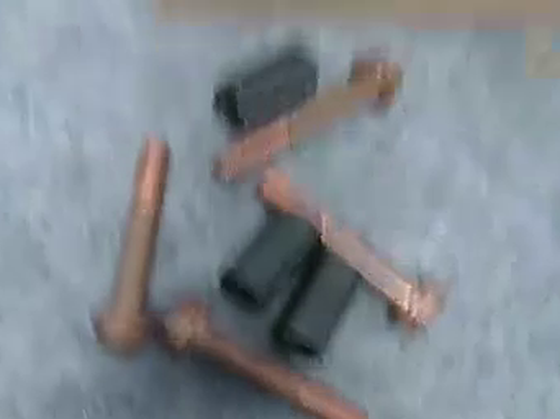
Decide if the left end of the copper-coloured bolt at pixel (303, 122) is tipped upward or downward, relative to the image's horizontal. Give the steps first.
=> Ends: left (214, 174); right (399, 67)
Result: Downward.
